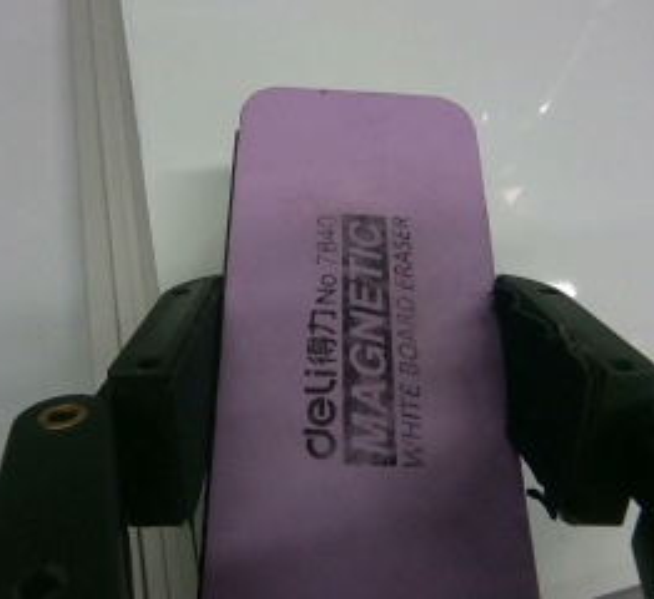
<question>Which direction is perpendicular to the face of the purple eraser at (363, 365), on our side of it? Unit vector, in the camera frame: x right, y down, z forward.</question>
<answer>(0.11, -0.37, -0.92)</answer>
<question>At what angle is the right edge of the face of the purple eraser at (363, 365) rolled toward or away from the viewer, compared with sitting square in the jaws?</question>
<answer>away by 4 deg</answer>
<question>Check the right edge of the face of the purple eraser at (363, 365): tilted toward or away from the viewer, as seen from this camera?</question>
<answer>away</answer>
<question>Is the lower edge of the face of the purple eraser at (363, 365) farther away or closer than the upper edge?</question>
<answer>closer</answer>
